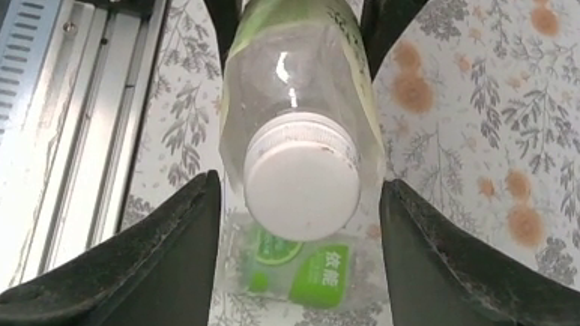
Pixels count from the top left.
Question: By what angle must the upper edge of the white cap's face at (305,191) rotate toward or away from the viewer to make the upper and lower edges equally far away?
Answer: turn it away from the viewer by 22°

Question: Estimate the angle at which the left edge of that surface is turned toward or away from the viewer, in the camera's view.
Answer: toward by 1°

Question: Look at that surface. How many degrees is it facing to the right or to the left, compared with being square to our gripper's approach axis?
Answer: right by 2°

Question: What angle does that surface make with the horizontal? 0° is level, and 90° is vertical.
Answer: 41°

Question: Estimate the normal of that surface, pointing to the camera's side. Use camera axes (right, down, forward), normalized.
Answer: x=-0.01, y=0.33, z=-0.95

